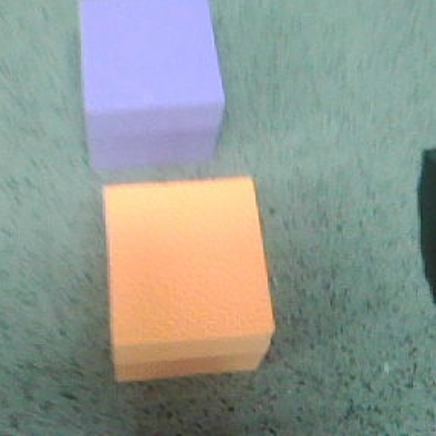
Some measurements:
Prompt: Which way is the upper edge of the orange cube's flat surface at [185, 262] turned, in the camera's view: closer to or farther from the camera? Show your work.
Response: Normal (right, down, forward): [0.09, -0.34, -0.94]
Result: farther from the camera

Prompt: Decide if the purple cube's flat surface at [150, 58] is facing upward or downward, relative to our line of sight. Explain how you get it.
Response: Normal (right, down, forward): [0.09, -0.33, -0.94]
Result: upward

